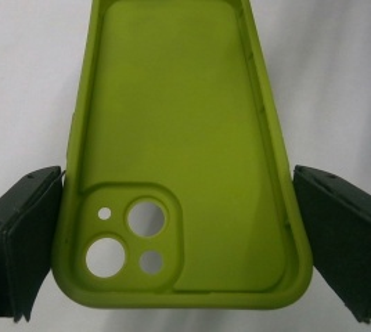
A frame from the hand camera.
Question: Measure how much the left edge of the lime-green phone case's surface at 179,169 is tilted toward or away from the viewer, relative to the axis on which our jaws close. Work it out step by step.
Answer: Normal (right, down, forward): x=0.09, y=-0.46, z=-0.88
Line between the fingertips: x=0.99, y=0.00, z=0.14
Result: 2° away from the viewer.

